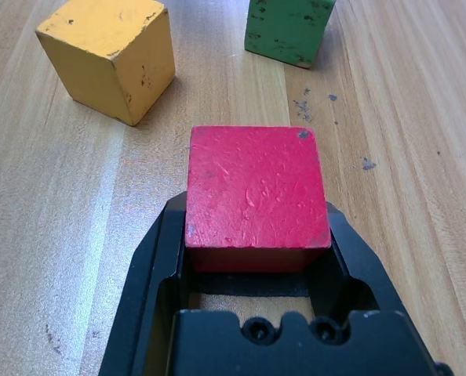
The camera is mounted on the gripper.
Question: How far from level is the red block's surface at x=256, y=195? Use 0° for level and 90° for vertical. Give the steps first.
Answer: Normal (right, down, forward): x=0.06, y=-0.40, z=-0.91
Up: x=0.09, y=-0.46, z=-0.88
Result: 4 deg

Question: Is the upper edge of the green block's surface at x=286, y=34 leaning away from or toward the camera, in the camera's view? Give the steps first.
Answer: Normal (right, down, forward): x=-0.34, y=0.82, z=-0.47
Result: Toward

